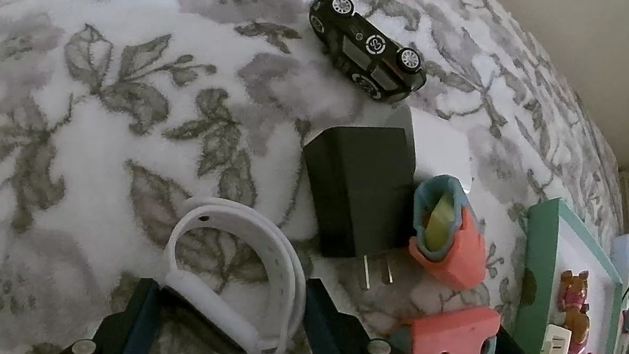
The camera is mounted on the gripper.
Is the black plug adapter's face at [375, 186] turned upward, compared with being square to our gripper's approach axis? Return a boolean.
true
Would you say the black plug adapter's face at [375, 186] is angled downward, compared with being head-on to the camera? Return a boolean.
false
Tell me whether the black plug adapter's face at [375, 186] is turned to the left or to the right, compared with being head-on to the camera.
right
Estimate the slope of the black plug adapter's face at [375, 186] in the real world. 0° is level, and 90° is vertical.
6°
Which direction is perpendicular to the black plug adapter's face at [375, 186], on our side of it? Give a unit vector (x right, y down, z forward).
(0.41, -0.19, -0.89)
